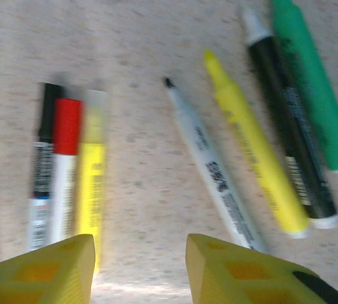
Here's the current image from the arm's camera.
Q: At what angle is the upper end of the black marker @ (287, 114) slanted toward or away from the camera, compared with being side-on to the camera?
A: 0°
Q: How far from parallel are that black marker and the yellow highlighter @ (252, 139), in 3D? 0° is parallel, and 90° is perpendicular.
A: 8°
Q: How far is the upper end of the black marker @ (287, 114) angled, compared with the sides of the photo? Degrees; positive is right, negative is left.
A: -20
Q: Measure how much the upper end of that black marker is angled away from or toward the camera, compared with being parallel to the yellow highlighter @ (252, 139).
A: 1° away from the camera
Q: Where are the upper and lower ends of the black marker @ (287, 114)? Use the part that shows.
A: (247, 5) and (329, 228)
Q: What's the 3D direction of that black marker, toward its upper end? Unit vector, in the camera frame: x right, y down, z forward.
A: x=-0.32, y=-0.95, z=0.01
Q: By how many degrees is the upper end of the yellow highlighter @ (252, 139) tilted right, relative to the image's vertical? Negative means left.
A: -28
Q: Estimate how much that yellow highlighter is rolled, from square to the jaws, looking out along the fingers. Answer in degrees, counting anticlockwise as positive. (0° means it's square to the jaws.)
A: 29
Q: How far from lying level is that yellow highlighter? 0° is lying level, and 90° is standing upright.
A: 2°
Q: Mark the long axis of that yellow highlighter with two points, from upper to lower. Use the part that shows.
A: (205, 51) and (303, 237)
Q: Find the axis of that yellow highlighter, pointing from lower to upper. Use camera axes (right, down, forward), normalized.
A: x=-0.44, y=-0.90, z=0.04
